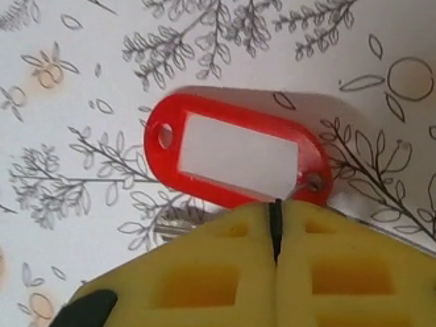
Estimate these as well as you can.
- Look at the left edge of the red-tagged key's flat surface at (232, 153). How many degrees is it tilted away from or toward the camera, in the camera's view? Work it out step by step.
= Normal (right, down, forward): (-0.43, 0.24, -0.87)
Result: 24° away from the camera
